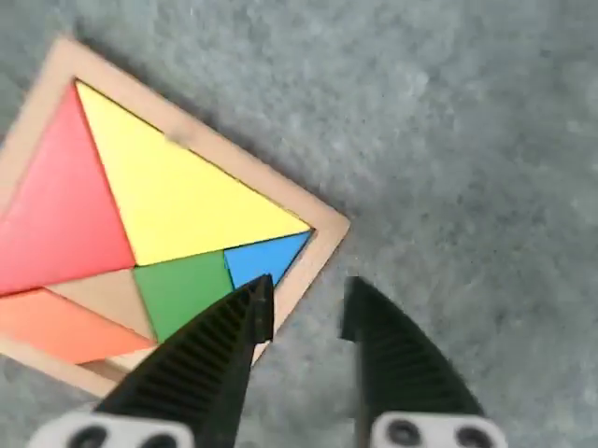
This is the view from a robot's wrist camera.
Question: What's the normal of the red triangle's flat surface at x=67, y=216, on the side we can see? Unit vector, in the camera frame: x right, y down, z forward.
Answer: [0.08, 0.28, -0.96]

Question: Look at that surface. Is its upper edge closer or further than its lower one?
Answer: Closer.

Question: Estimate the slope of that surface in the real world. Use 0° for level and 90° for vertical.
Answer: 2 degrees.

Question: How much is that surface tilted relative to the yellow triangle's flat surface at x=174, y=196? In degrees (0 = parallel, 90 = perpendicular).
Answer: 2 degrees.

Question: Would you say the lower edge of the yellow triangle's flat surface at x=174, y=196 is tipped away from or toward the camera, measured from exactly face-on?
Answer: Away.

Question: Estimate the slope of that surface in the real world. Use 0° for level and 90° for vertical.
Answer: 1 degree.

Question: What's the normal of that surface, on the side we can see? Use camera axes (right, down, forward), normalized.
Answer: [0.11, 0.28, -0.95]

